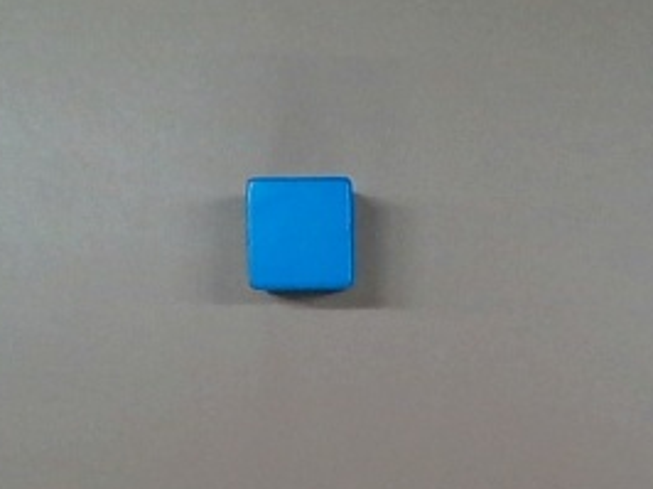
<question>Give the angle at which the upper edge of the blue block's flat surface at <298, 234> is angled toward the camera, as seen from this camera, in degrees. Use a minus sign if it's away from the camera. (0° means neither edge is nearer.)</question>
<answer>-2</answer>
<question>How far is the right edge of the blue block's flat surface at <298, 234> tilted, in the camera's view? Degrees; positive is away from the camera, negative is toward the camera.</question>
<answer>-7</answer>
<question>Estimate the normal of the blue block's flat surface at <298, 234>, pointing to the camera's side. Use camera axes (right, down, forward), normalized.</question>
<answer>[-0.10, -0.02, -1.00]</answer>
